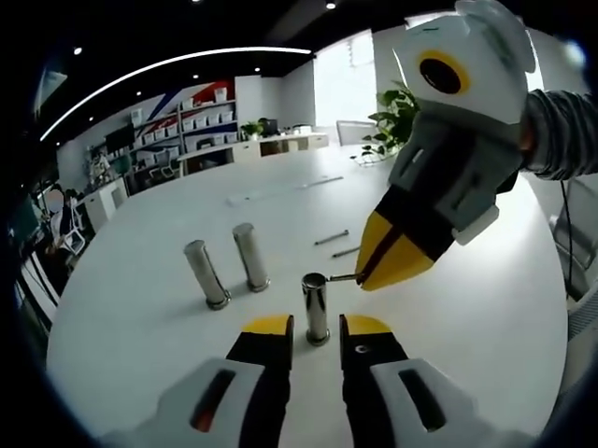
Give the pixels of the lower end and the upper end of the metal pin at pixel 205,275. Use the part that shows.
223,307 and 190,242
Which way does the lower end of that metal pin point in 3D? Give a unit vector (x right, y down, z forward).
(0.11, 0.88, 0.46)
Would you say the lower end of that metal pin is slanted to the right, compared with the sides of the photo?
yes
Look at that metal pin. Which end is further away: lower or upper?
lower
